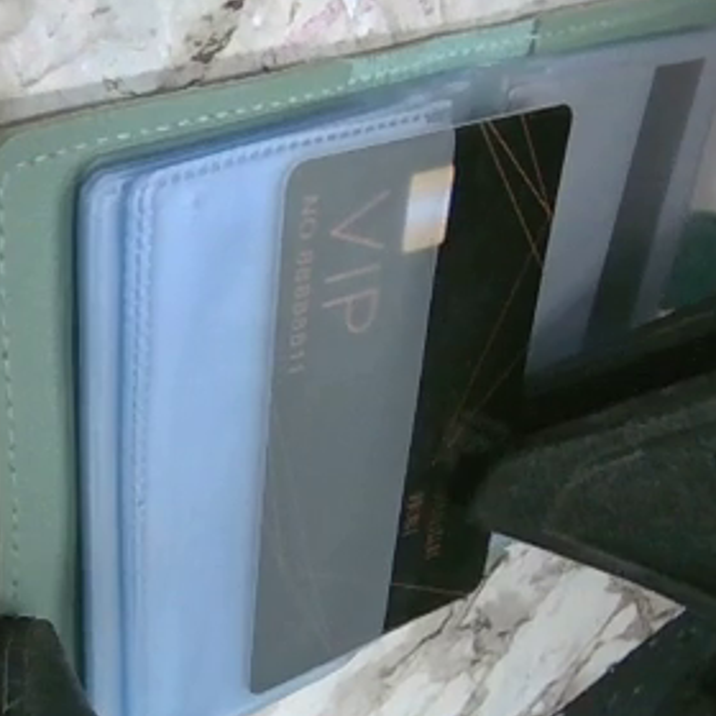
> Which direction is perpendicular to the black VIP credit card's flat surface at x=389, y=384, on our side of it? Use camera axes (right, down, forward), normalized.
(0.74, 0.32, -0.59)
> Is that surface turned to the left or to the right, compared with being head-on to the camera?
To the right
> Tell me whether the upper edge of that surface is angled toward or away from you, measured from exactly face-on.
Toward me
